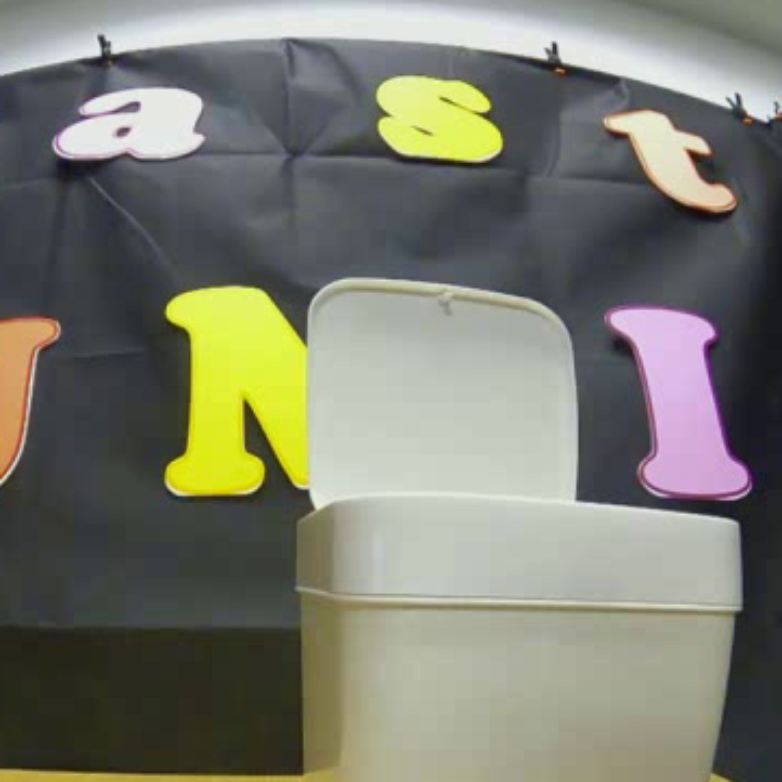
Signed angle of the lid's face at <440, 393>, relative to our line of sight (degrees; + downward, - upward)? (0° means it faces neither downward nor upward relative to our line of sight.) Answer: -15
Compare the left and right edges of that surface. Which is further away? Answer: Right.
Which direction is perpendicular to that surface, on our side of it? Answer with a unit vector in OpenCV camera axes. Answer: [0.17, -0.25, -0.95]
